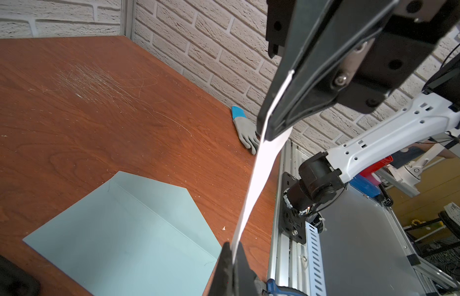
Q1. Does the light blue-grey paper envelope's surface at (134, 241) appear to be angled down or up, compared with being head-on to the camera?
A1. up

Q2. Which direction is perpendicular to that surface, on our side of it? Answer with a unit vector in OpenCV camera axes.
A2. [0.44, -0.67, -0.60]

